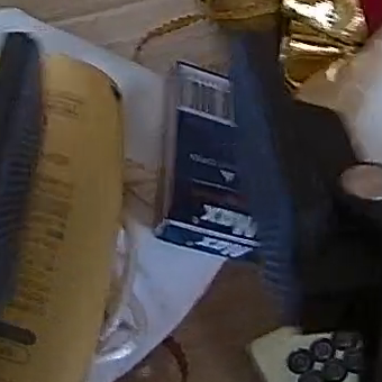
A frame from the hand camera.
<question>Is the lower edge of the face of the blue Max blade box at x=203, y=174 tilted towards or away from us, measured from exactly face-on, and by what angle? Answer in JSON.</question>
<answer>{"direction": "towards", "degrees": 36}</answer>
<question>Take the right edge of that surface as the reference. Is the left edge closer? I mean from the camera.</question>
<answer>Yep</answer>
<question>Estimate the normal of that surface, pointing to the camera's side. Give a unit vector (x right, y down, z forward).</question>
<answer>[0.32, -0.53, -0.79]</answer>
